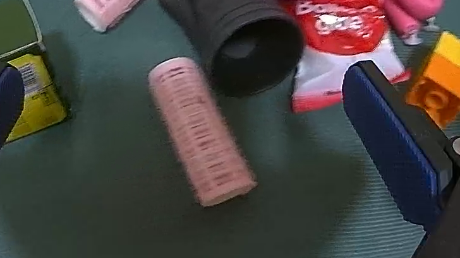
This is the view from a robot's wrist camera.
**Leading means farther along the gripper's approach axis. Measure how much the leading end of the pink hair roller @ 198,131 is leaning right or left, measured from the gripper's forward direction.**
left by 24 deg

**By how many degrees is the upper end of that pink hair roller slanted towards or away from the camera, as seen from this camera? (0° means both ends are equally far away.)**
away from the camera by 20 deg

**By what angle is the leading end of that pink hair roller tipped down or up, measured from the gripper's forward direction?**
up by 26 deg

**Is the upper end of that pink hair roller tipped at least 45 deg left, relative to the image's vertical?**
no

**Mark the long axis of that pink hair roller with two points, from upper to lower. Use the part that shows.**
166,61 and 232,200

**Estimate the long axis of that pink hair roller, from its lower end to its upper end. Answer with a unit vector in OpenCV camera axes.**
[-0.43, -0.85, 0.30]

